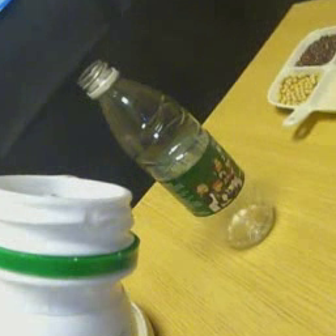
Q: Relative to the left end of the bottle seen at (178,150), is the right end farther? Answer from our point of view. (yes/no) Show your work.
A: Ends: right (263,239); left (86,68)
Axis, left to right (right, down, forward): x=0.63, y=0.67, z=0.39
Result: yes
